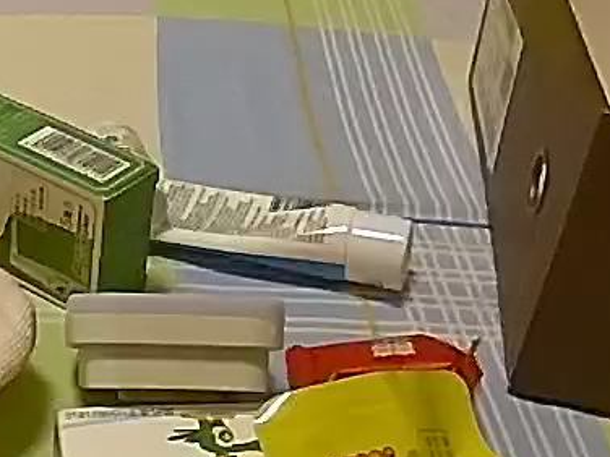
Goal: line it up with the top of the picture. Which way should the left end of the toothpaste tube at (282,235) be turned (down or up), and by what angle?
turn it down by 10 degrees

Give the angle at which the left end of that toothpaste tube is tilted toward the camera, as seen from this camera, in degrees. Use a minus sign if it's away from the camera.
-16

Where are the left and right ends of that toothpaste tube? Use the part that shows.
(153,215) and (411,259)

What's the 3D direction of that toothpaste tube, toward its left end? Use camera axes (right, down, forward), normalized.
(-0.96, -0.16, 0.25)

